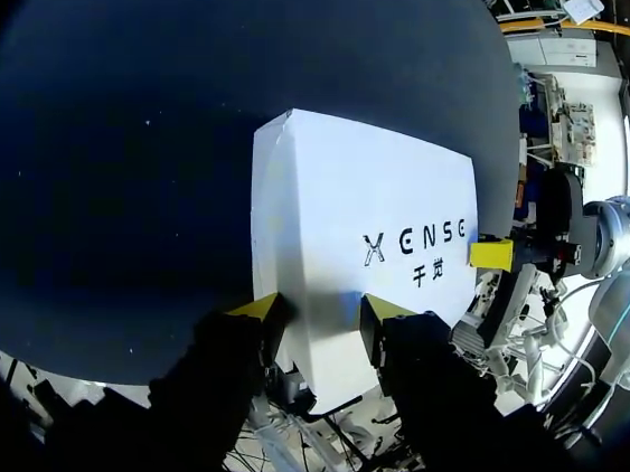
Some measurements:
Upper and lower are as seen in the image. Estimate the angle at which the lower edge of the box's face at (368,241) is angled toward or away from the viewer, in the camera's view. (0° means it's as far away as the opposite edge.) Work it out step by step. Normal (right, down, forward): (0.52, 0.06, -0.85)
Result: away by 6°
